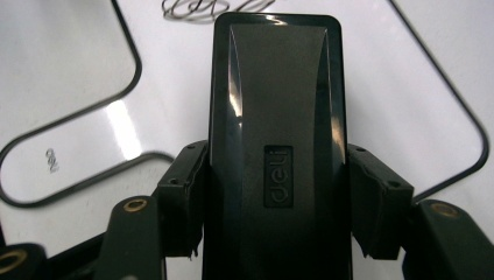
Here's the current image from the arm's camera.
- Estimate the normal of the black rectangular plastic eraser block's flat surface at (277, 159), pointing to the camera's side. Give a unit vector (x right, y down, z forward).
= [0.02, -0.15, -0.99]
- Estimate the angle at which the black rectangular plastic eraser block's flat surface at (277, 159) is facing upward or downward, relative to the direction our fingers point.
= up by 27°
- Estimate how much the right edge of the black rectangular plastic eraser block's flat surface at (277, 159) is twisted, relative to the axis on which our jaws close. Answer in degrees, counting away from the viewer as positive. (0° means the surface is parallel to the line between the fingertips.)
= 1
